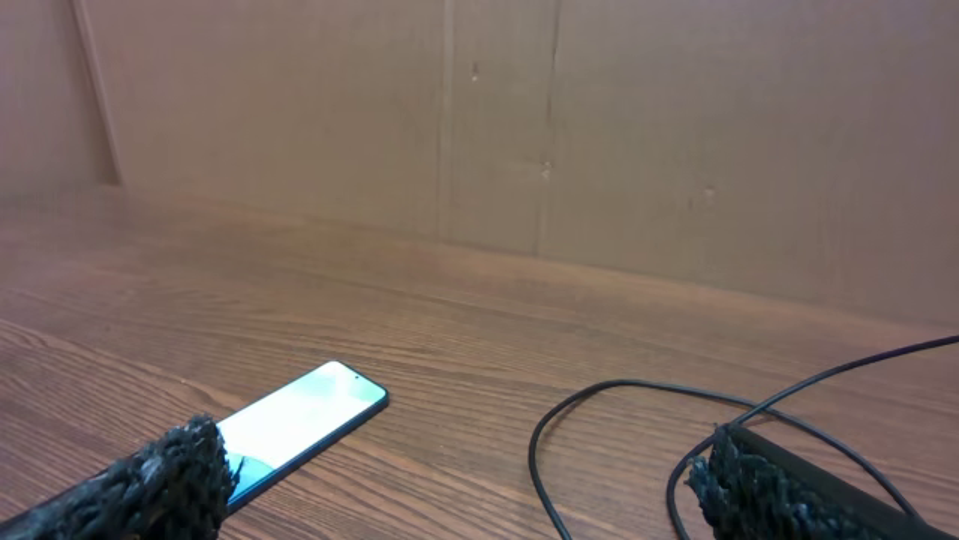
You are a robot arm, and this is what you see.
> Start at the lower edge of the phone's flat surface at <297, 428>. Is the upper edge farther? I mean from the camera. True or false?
True
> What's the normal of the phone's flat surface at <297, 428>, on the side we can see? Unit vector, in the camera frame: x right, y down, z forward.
x=0.00, y=-0.91, z=-0.42
